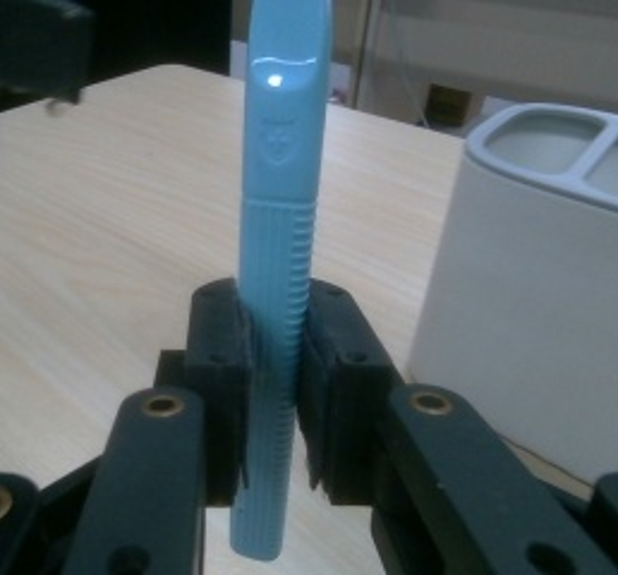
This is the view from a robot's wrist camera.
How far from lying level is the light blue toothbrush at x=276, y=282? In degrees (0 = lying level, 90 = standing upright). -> 75 degrees
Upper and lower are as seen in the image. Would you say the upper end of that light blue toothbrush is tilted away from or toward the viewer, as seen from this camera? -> toward the viewer
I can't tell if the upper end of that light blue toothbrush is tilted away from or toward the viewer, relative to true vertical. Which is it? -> away from the viewer
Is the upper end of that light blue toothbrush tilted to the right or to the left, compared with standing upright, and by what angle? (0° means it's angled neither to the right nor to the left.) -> to the left by 2 degrees
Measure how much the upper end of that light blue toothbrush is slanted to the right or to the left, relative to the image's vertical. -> to the right by 2 degrees
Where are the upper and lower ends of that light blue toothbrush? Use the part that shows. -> x=287, y=1 and x=264, y=559
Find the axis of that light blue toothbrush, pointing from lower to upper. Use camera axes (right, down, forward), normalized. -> (0.06, -0.91, -0.41)
